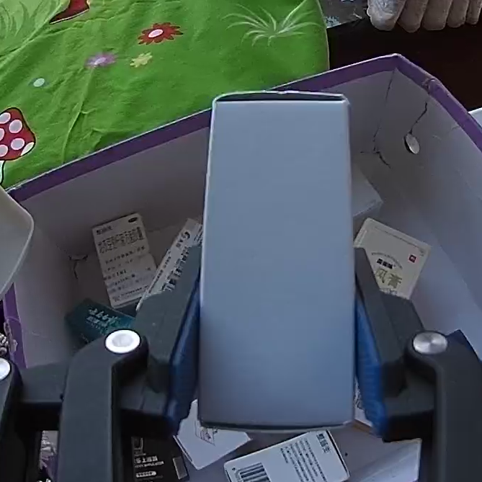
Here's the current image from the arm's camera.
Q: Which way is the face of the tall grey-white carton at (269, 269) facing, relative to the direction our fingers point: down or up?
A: Up.
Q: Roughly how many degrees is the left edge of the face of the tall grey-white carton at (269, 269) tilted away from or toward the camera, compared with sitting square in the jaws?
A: Away by 2°.
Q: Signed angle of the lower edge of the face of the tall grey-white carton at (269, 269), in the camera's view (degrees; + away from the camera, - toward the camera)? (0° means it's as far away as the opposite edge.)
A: -7
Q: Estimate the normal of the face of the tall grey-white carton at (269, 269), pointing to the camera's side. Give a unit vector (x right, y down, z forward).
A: [-0.11, -0.19, -0.98]
